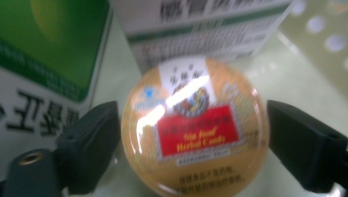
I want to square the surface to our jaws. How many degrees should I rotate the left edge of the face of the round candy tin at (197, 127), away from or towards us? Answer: 0 degrees
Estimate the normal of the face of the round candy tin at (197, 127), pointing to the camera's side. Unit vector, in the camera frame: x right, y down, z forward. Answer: (0.00, -0.26, -0.96)
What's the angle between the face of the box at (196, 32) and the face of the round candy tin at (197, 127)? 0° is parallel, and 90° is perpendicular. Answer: 87 degrees
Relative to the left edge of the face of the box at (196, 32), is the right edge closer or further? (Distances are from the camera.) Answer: further
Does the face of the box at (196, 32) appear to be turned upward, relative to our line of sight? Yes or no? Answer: no
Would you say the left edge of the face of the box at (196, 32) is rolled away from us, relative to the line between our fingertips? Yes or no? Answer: no
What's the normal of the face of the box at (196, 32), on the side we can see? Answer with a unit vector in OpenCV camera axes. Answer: (0.24, 0.92, -0.30)
